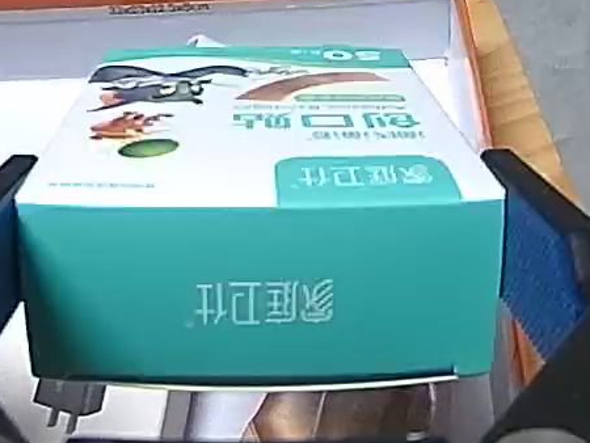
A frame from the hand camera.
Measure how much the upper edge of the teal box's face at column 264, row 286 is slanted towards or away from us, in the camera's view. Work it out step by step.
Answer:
Normal (right, down, forward): [0.11, 0.26, -0.96]
Result: Towards by 19°.
